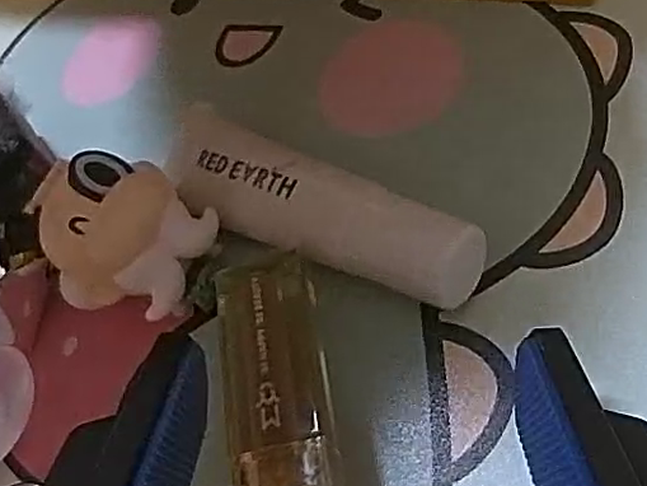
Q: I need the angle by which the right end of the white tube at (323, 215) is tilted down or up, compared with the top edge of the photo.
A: 24 degrees down
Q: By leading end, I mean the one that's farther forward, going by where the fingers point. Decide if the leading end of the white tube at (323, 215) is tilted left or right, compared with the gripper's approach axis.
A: Left
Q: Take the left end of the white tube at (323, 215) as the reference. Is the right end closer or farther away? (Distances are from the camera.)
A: Closer
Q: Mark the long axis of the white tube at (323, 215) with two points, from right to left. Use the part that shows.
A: (478, 282) and (170, 146)
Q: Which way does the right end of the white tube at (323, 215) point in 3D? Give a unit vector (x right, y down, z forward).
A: x=0.77, y=0.36, z=-0.53
